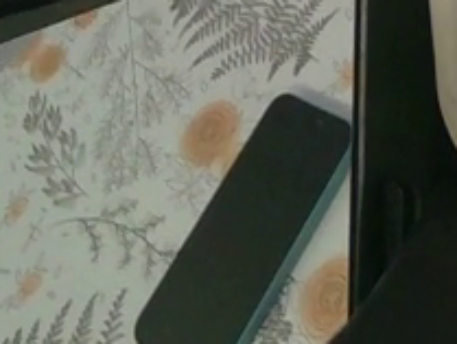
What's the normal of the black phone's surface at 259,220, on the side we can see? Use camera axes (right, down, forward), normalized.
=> x=-0.60, y=-0.35, z=-0.72
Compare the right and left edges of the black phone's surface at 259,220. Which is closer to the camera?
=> right
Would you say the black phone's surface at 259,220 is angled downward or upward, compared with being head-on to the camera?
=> up
